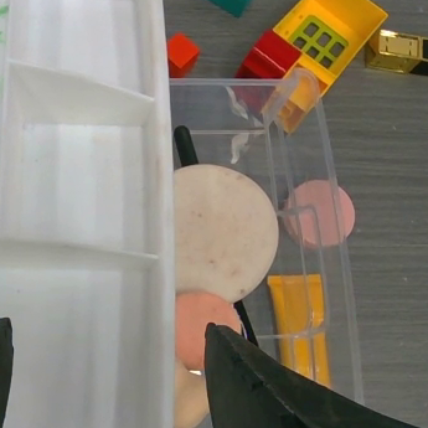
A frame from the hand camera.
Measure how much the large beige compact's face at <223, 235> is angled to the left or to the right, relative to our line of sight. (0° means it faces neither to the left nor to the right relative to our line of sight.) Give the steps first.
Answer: Normal (right, down, forward): (0.08, -0.26, -0.96)
Result: Right by 6 degrees.
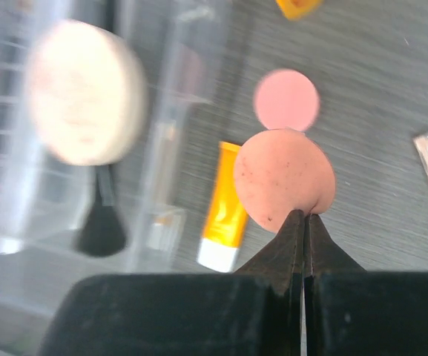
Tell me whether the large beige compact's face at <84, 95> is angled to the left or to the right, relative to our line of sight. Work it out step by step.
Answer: Normal (right, down, forward): (-0.49, 0.12, -0.86)
Result: Left.
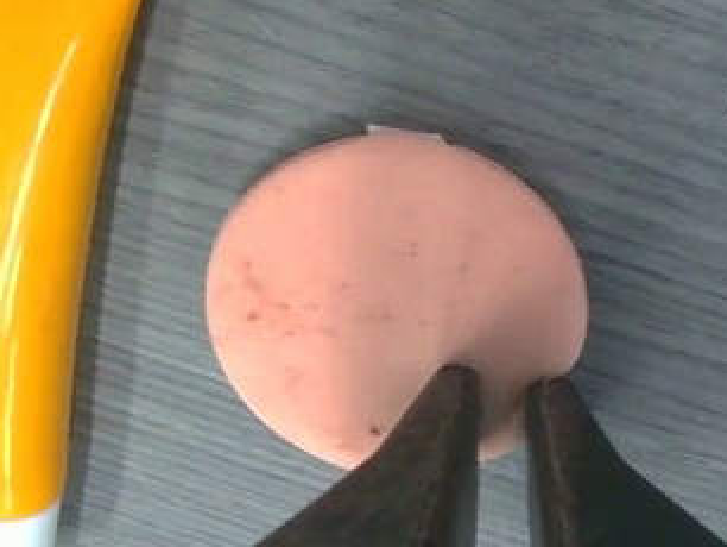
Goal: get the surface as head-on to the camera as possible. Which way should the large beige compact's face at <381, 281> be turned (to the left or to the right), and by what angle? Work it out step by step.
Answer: Normal (right, down, forward): (-0.21, 0.38, -0.90)
Result: Turn it right by 13 degrees.
